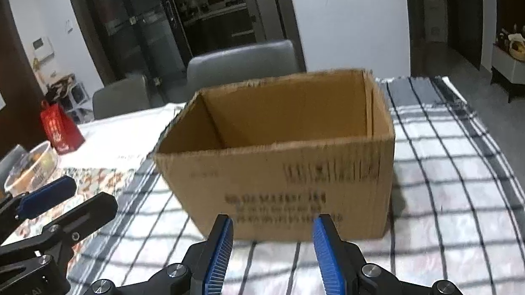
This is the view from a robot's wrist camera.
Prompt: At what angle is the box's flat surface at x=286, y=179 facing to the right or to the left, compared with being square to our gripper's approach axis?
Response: 10° left.

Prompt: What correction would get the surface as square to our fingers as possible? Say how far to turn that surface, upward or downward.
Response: Turn it 26° up.

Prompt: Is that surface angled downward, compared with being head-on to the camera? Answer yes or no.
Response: Yes.

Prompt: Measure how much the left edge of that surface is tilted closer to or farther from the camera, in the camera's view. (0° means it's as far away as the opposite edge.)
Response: 10° farther.

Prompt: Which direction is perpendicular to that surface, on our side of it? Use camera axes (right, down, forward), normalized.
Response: [-0.19, 0.63, -0.75]

